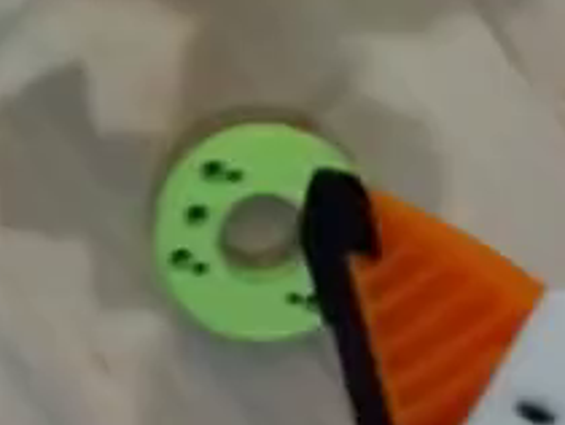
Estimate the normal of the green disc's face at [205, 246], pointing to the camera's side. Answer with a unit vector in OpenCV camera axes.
(0.11, 0.23, -0.97)
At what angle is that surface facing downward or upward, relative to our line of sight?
Down by 15°.
